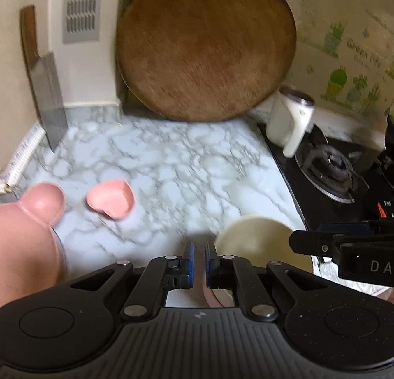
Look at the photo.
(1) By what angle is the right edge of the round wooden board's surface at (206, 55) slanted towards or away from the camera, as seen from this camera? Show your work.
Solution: Normal (right, down, forward): [0.21, 0.79, -0.58]
Result: Away by 15°.
